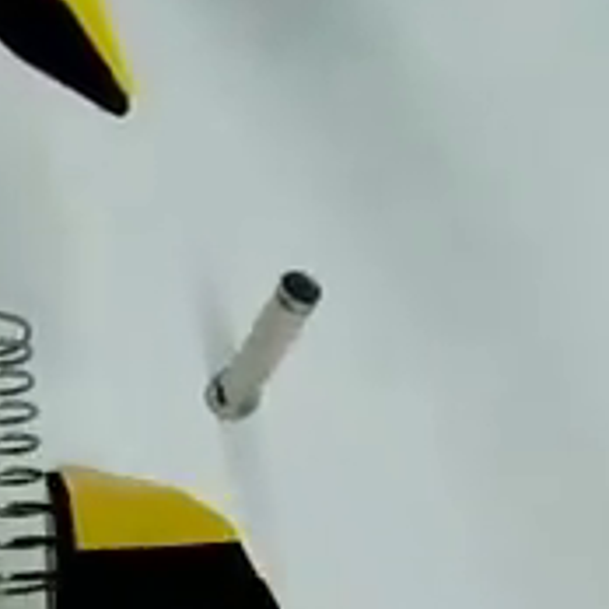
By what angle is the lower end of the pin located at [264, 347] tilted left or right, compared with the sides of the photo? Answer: 33 degrees left
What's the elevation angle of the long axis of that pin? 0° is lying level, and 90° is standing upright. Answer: 89 degrees
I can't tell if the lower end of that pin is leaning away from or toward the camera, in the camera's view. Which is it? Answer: away
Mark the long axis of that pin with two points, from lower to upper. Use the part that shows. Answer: [216, 418] and [308, 274]
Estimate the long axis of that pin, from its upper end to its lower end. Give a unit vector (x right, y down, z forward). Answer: x=-0.36, y=0.56, z=0.75
